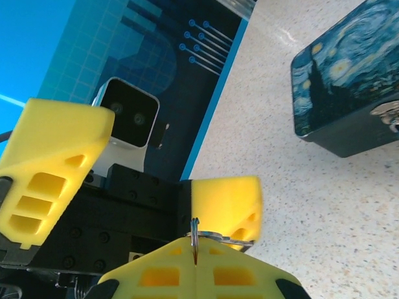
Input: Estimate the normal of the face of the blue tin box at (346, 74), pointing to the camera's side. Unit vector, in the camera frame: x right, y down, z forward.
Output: x=-0.84, y=-0.35, z=-0.41
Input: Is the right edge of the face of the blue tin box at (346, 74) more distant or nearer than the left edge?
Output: Nearer
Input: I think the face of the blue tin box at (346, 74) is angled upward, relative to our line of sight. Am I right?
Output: Yes
